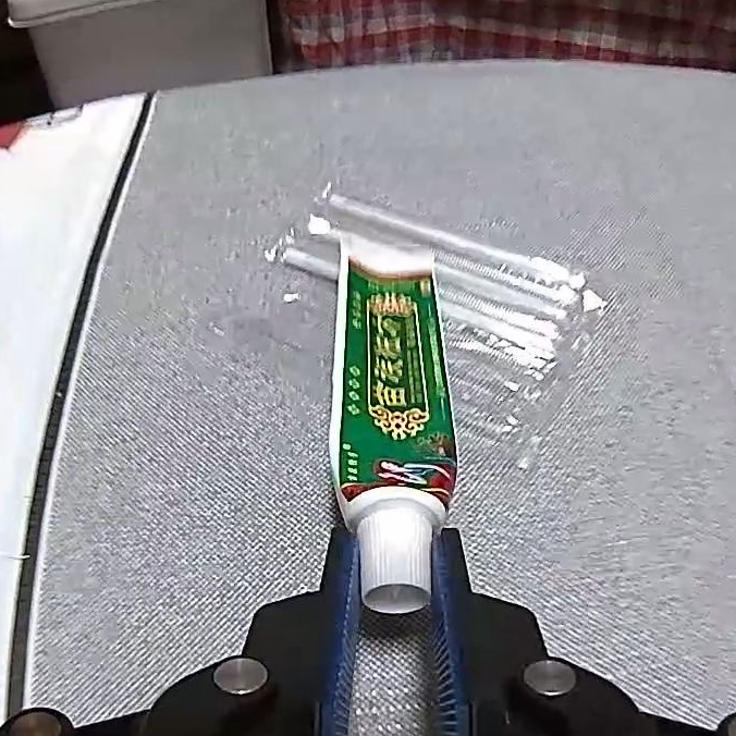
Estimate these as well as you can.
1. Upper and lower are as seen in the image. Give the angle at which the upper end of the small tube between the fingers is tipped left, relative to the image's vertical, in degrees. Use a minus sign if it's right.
4
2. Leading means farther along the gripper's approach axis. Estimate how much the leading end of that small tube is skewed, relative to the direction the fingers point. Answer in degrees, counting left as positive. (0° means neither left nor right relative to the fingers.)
3
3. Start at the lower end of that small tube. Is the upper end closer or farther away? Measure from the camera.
Farther away.
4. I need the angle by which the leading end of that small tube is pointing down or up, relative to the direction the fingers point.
Up by 29 degrees.
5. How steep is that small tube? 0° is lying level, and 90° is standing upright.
8 degrees.
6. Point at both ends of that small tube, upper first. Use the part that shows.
(x=378, y=236) and (x=402, y=613)
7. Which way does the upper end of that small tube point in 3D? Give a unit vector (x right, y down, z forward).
(-0.02, -0.68, 0.73)
